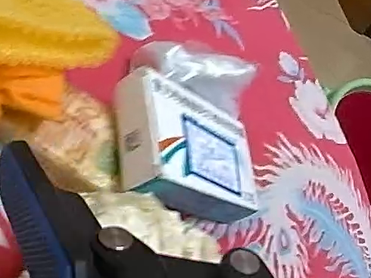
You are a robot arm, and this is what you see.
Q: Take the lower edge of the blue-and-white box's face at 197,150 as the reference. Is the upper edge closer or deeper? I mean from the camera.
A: deeper
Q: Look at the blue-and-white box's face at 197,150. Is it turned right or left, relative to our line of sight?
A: right
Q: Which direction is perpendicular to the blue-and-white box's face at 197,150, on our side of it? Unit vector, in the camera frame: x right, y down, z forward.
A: x=0.80, y=-0.39, z=-0.46
